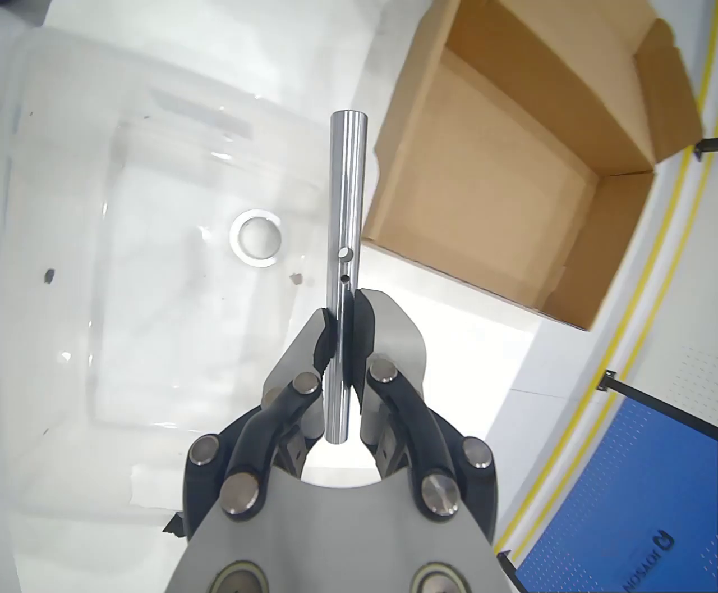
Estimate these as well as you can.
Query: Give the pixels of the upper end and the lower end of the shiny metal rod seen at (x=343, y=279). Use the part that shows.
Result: (x=348, y=110) and (x=337, y=444)
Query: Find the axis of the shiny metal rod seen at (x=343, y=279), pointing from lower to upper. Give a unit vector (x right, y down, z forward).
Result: x=0.05, y=-0.97, z=-0.24
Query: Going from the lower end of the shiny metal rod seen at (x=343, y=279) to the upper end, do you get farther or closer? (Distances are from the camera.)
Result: closer
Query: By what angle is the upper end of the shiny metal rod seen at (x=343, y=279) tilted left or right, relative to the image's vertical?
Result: 2 degrees right
